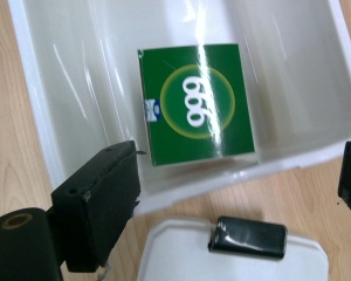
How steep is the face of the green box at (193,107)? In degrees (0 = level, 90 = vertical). 2 degrees.
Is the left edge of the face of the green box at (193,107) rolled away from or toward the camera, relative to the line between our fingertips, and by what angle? Toward the camera by 7 degrees.
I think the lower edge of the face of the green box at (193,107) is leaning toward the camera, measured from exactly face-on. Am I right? Yes.
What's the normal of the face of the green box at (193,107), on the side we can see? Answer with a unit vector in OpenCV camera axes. (-0.04, -0.10, -0.99)
